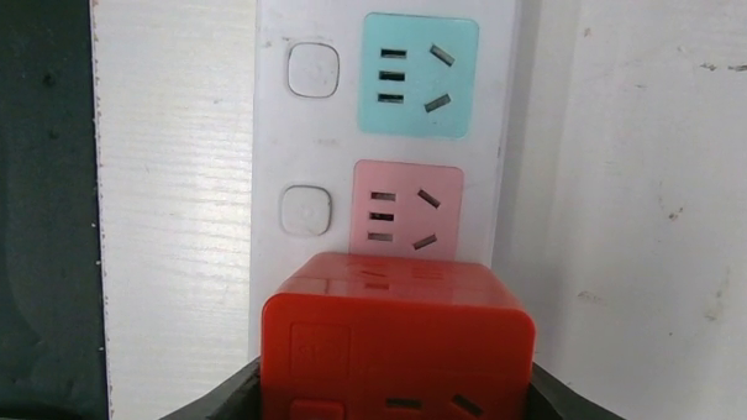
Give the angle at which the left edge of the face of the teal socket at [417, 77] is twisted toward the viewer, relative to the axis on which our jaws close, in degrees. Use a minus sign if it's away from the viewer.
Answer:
0
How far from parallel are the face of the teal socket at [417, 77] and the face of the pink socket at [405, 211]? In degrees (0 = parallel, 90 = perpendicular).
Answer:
1 degree
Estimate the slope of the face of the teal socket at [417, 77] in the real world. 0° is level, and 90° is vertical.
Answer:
1 degree
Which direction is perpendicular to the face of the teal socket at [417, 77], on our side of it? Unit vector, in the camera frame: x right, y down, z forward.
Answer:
[-0.05, 0.05, -1.00]
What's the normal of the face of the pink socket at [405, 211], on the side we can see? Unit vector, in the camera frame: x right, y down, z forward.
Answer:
[-0.06, 0.05, -1.00]
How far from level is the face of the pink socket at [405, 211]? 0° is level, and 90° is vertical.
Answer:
1 degree
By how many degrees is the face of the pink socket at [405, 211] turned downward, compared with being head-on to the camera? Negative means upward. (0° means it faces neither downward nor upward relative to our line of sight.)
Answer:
3
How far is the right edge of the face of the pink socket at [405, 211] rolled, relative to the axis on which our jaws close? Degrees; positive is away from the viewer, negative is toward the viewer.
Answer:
-1
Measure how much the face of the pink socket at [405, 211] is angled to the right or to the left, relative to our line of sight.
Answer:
0 degrees
